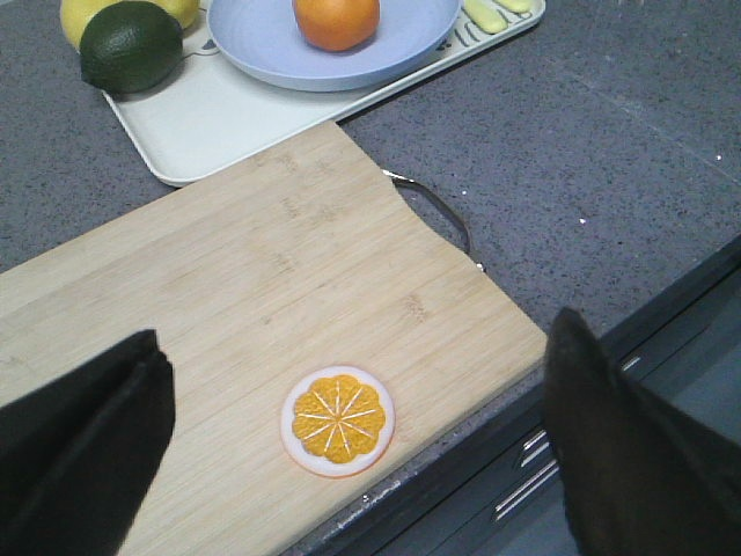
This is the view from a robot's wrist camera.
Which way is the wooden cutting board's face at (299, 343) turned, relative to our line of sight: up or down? Up
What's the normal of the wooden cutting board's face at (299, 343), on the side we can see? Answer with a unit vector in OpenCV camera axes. (-0.06, -0.57, -0.82)
